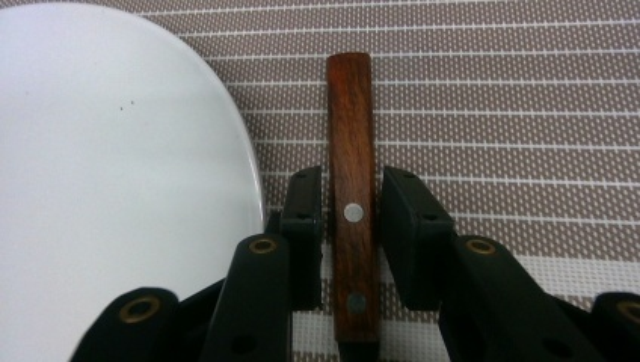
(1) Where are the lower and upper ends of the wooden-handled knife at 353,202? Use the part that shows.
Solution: 358,360 and 349,53
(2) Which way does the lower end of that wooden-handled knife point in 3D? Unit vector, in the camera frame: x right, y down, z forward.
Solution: x=0.00, y=0.96, z=-0.27
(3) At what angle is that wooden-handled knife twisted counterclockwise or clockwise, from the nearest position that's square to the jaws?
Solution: 0 degrees
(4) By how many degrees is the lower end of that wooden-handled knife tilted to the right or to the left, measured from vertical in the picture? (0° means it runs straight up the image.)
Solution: to the right by 2 degrees
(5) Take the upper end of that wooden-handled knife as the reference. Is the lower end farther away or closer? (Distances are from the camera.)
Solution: closer
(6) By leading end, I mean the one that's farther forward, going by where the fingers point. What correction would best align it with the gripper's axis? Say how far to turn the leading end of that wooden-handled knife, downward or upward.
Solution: turn it downward by 57 degrees
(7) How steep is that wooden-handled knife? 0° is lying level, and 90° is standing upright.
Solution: 1 degree
